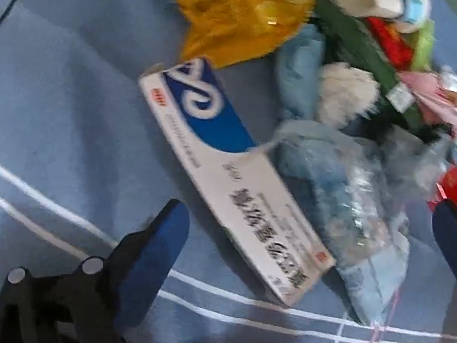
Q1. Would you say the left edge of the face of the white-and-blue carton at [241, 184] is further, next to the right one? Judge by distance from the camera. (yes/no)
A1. No

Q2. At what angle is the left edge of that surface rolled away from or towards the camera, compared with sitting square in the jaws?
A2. 35 degrees towards

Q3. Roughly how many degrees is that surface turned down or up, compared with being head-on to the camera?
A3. 9 degrees up

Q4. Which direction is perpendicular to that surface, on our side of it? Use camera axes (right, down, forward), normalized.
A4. (0.37, -0.17, -0.91)

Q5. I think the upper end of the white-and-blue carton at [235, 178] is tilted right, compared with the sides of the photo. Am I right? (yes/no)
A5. No

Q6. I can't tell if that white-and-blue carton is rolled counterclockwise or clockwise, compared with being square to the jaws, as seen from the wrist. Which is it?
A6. Counterclockwise

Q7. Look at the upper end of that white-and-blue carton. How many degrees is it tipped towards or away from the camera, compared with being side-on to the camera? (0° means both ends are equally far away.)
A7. 6 degrees towards

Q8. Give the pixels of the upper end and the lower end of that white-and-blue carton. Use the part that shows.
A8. [166, 61] and [315, 288]

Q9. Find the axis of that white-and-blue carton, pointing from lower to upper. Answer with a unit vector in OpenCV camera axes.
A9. (-0.54, -0.84, -0.06)

